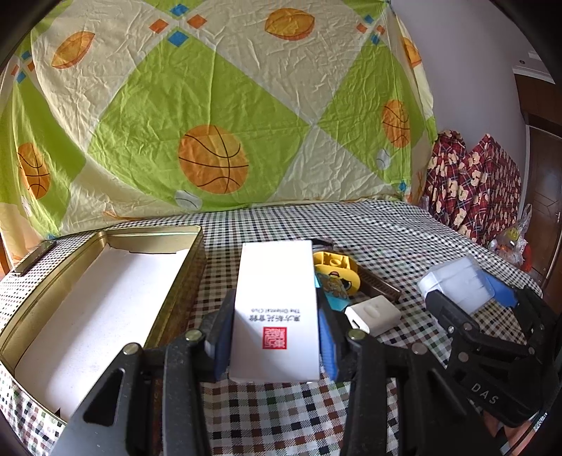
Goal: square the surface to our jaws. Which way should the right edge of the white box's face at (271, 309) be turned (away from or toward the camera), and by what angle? Turn it 3° away from the camera.
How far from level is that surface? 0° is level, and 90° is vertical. 27°.
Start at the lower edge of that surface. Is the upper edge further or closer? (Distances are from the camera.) Further.
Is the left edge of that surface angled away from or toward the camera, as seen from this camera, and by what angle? 4° away.
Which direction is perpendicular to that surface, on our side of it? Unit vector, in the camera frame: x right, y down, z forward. [-0.02, -0.65, -0.76]
